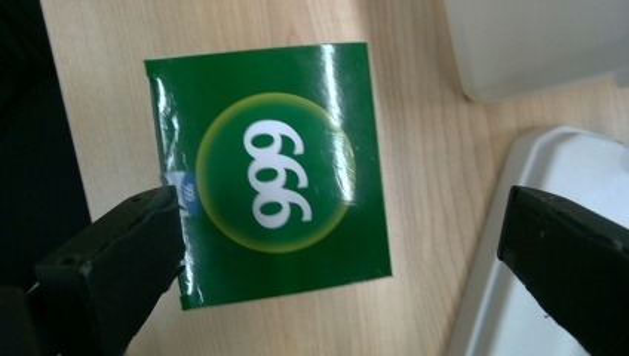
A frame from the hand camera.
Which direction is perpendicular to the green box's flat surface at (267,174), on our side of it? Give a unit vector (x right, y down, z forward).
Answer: [0.11, 0.05, -0.99]
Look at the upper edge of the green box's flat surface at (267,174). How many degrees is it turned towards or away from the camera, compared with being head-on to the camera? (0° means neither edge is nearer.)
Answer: towards by 2°
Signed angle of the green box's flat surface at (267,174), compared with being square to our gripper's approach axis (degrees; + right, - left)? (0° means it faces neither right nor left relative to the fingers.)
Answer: 6
